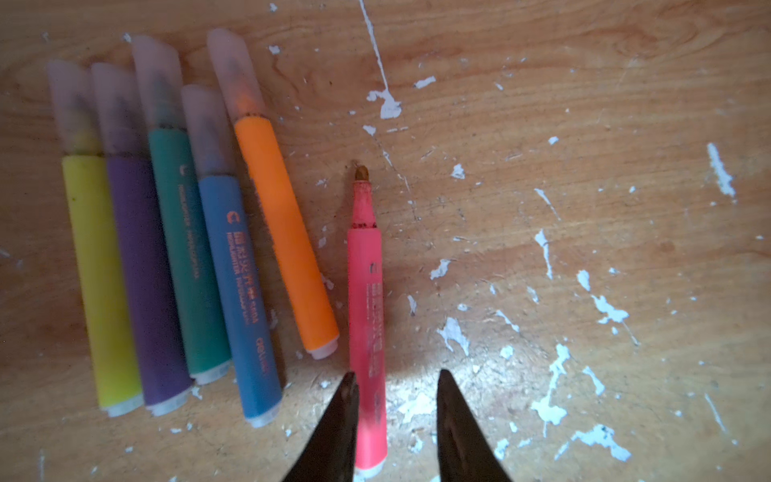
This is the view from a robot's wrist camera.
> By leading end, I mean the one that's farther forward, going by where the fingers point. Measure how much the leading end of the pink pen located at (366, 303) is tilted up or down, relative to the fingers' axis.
up by 57°
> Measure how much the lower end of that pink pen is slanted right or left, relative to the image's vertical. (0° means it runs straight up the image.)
right by 2°
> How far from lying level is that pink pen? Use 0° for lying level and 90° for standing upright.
6°
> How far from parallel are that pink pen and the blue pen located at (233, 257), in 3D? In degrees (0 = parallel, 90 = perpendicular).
11°
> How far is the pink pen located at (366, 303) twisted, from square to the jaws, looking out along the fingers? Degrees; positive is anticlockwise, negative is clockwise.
3
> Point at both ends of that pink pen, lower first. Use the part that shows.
(374, 477) and (361, 166)
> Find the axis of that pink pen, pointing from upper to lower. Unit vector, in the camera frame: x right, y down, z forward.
[0.05, 1.00, -0.08]
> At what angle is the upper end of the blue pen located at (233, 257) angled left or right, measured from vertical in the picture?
left by 11°
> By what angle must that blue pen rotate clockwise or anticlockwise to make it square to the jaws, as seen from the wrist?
turn it clockwise by 13°
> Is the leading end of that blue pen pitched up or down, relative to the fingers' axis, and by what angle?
up by 63°
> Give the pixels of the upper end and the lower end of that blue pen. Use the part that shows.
(199, 85) and (266, 424)
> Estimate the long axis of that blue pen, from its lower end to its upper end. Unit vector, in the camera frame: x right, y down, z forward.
[-0.21, -0.98, -0.02]
